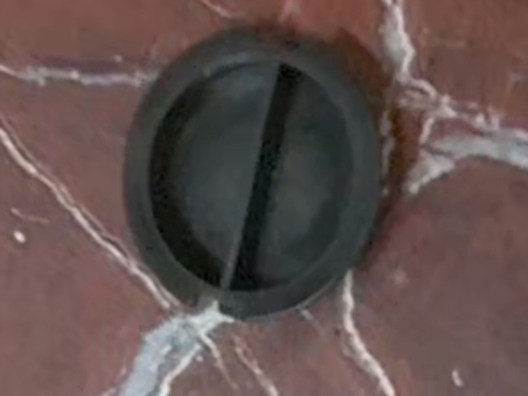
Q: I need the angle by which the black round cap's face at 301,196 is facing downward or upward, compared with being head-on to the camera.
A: 8° up
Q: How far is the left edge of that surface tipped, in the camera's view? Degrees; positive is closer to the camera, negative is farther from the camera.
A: -18
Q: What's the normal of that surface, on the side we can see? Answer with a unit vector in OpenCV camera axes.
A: [-0.33, -0.13, -0.93]
